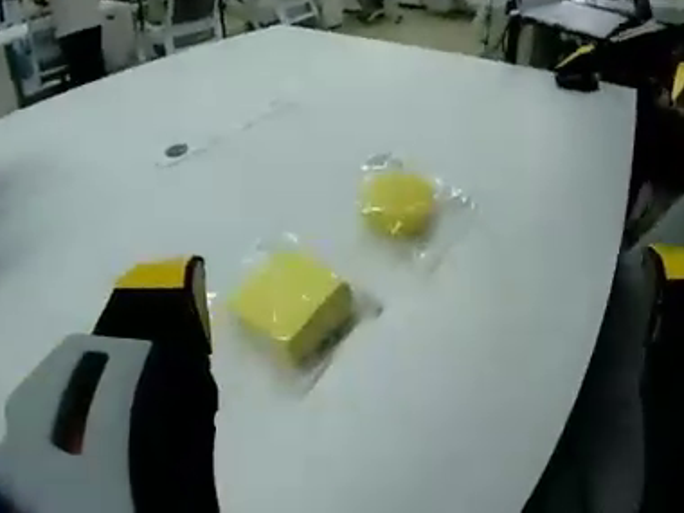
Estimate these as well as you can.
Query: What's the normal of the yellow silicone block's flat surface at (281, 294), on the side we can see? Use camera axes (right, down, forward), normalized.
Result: x=-0.11, y=-0.69, z=-0.71
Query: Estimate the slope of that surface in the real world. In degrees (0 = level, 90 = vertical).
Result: 2 degrees
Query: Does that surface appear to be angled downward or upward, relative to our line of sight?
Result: up
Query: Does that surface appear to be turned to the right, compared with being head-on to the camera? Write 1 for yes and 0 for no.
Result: 0
